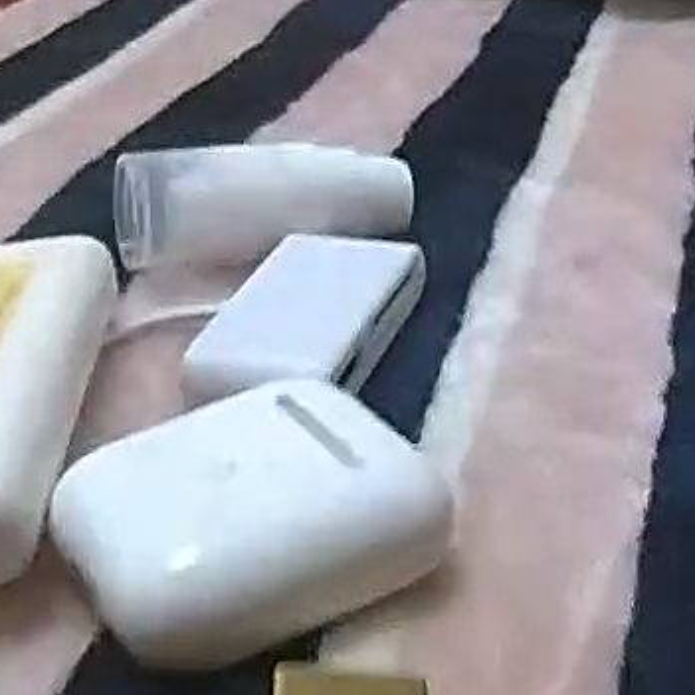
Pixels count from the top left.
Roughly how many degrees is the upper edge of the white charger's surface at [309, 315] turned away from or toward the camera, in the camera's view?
59 deg away
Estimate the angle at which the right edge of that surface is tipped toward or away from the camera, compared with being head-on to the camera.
5 deg toward
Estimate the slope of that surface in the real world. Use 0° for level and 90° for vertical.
4 deg
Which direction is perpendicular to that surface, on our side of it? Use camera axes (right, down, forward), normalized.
[-0.02, -0.85, -0.53]
